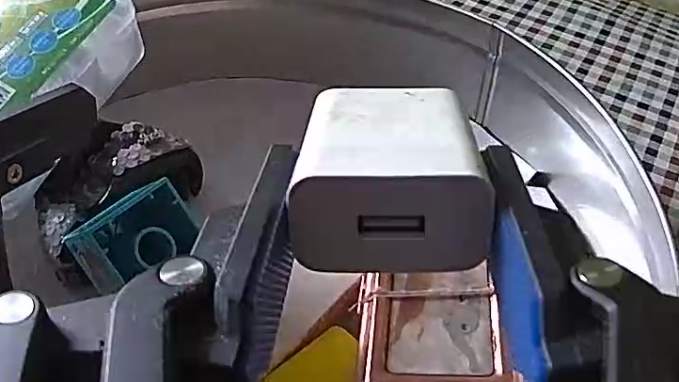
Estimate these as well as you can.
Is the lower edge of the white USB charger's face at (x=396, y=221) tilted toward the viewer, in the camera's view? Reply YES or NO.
NO
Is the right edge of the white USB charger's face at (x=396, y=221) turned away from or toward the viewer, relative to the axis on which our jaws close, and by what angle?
0 deg
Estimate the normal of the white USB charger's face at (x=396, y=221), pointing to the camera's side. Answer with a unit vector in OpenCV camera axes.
x=-0.08, y=0.46, z=-0.89
